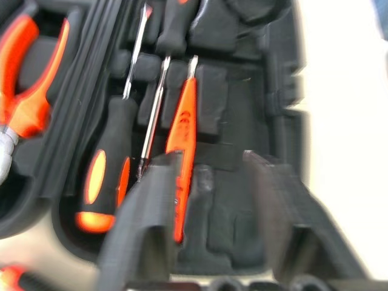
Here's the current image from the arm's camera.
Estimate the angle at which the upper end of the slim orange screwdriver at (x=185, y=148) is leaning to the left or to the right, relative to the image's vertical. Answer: 3 degrees right
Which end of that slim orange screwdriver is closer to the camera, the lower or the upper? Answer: lower
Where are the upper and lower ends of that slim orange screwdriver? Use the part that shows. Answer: (x=189, y=55) and (x=181, y=242)
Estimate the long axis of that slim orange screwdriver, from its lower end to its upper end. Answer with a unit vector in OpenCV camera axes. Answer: [0.03, -0.94, 0.33]
